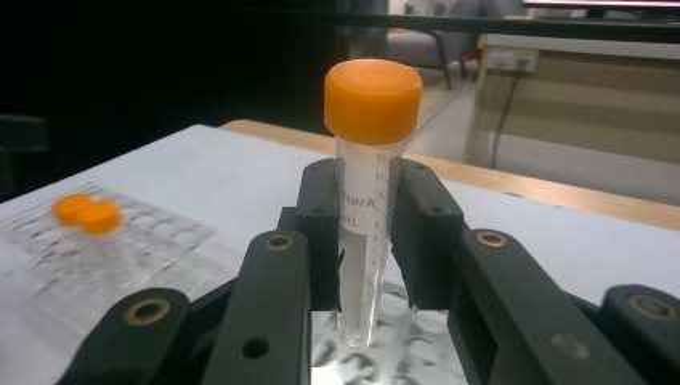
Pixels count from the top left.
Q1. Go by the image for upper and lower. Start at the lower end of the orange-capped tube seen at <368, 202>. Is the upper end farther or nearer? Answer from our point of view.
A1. nearer

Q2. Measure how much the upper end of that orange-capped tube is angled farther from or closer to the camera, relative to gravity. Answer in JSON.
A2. {"direction": "closer", "degrees": 11}

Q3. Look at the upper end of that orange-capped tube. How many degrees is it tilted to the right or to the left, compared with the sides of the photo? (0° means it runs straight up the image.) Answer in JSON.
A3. {"direction": "right", "degrees": 5}

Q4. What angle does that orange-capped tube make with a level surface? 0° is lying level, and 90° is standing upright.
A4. 79 degrees

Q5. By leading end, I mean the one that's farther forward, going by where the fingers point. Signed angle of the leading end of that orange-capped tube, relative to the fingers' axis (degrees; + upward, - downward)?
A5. -66

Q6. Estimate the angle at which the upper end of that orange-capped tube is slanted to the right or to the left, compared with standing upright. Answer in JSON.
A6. {"direction": "right", "degrees": 2}

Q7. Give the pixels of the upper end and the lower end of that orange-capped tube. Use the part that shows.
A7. <380, 60> and <356, 347>

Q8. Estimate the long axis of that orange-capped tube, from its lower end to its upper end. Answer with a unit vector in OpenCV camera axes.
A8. (0.01, -0.74, -0.67)

